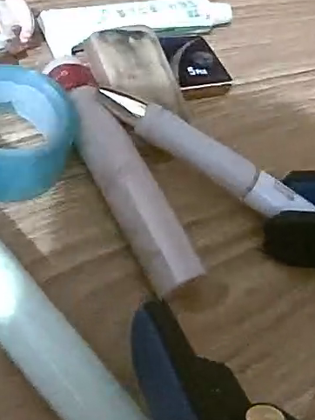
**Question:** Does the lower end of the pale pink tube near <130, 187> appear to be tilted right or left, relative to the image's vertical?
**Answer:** right

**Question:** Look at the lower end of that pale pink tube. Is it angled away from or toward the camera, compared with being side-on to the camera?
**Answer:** toward

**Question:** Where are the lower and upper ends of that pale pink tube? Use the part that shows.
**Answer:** <184, 286> and <73, 89>

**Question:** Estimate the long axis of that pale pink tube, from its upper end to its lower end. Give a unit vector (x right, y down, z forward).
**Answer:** x=0.47, y=0.83, z=-0.31

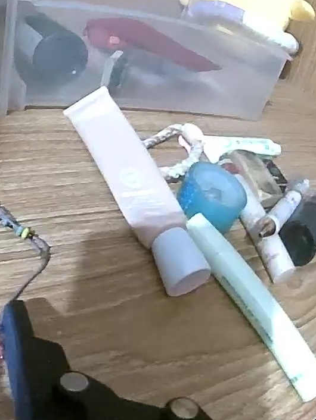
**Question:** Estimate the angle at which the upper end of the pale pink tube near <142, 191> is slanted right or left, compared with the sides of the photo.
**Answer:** left by 29 degrees

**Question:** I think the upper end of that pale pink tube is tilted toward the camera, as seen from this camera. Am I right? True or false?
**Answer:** false

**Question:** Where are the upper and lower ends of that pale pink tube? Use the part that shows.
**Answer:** <83, 97> and <192, 290>

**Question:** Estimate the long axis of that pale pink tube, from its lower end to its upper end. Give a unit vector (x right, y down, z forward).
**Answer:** x=-0.41, y=-0.70, z=0.58

